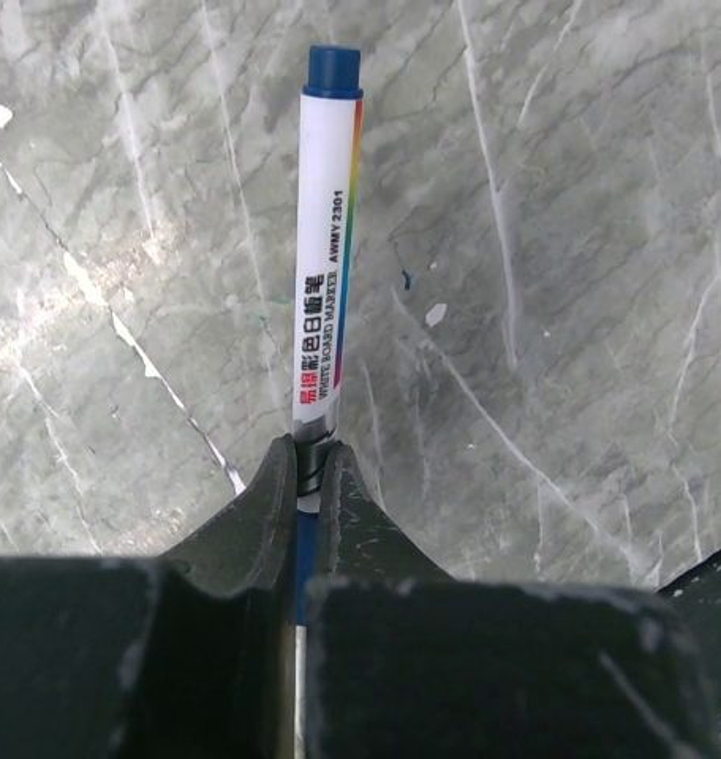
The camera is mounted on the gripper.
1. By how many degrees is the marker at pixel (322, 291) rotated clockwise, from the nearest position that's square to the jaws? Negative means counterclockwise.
4
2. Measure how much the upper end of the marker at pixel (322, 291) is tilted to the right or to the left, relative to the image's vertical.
To the right by 3 deg.
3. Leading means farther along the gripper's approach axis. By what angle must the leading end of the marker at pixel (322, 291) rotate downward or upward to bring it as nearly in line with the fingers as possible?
Turn it downward by 70 deg.
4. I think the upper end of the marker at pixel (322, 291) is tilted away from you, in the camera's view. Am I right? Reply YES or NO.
NO
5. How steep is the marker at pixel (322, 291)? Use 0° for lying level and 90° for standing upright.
20 deg.
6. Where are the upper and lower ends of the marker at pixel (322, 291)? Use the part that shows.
(336, 46) and (309, 513)
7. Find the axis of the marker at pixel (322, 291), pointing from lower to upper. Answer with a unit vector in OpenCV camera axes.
[0.08, -0.86, -0.50]
